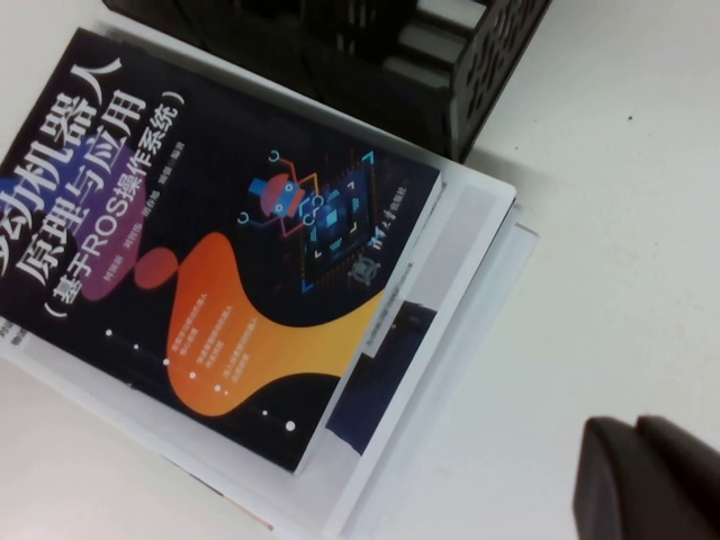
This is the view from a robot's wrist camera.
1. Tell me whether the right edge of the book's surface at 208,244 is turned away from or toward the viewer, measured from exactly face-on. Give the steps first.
Normal (right, down, forward): x=-0.15, y=-0.27, z=-0.95
Result: Toward
